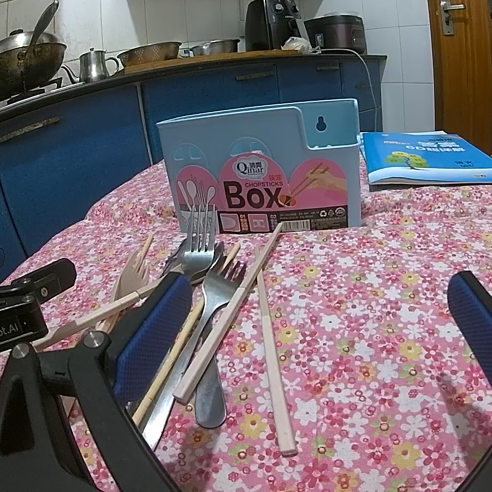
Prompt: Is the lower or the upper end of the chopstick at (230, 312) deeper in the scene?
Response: upper

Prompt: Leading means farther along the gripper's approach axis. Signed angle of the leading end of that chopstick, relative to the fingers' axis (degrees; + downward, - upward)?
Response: -10

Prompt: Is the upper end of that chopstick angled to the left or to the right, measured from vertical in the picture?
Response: right

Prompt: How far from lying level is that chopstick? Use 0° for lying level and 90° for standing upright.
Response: 2°

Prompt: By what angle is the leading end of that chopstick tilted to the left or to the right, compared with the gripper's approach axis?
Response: 12° right

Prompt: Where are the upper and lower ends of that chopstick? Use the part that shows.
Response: (283, 223) and (178, 400)

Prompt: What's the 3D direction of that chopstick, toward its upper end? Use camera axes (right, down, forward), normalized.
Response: x=0.40, y=-0.56, z=0.72

